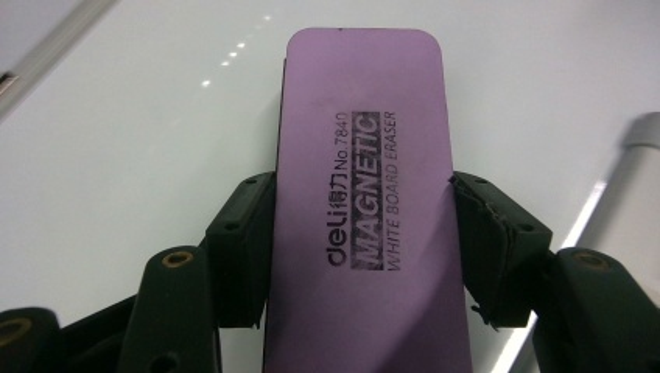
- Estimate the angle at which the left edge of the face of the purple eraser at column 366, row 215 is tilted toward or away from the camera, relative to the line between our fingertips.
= 0°
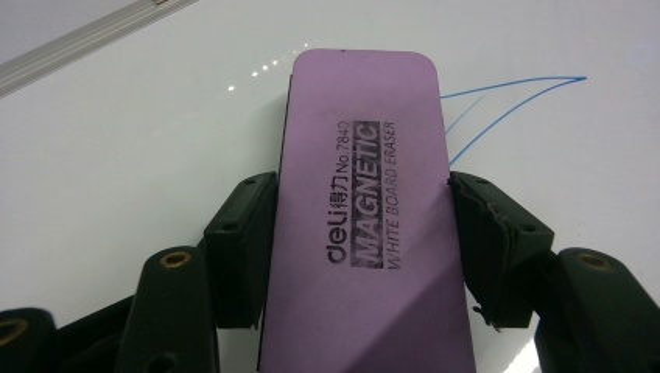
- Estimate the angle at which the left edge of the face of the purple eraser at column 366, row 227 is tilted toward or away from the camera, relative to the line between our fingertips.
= 1° toward the camera
